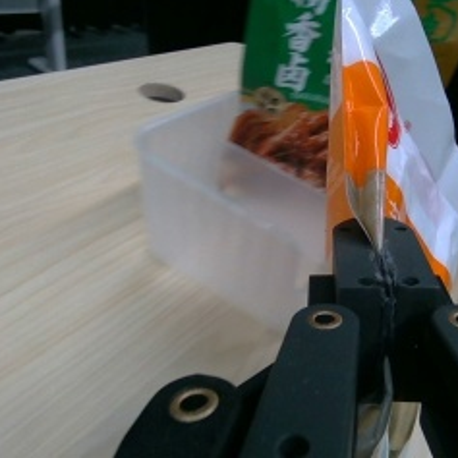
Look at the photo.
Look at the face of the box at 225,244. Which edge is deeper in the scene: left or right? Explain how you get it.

Normal (right, down, forward): (-0.60, 0.55, -0.58)
Result: The left edge.

